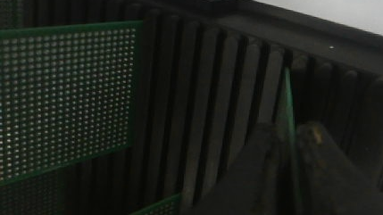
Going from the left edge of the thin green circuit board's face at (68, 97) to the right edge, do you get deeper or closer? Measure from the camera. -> Deeper.
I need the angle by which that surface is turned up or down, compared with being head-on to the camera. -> 24 degrees down.
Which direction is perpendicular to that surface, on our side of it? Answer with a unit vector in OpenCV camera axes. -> (0.60, 0.38, -0.70)
